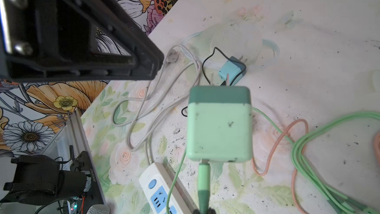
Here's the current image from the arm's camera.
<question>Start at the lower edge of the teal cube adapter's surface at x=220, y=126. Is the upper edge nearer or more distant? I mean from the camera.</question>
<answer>More distant.</answer>
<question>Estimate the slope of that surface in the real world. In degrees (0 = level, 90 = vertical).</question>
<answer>23 degrees.</answer>
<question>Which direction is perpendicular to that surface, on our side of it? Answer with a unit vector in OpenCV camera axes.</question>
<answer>[-0.11, -0.38, -0.92]</answer>
